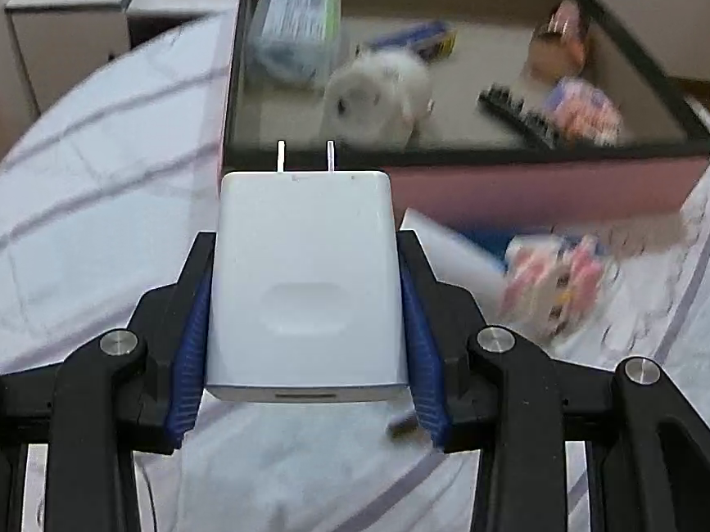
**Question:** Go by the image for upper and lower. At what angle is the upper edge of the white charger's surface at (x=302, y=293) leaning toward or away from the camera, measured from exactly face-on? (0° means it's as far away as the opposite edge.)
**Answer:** 21 degrees away from the camera

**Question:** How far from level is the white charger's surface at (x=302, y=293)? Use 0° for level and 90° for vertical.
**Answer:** 8 degrees

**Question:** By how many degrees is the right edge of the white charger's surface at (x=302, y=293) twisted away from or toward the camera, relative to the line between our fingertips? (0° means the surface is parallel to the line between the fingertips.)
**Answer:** 0 degrees

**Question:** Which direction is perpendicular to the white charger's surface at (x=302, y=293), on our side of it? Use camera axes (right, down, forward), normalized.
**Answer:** x=0.11, y=-0.41, z=-0.90

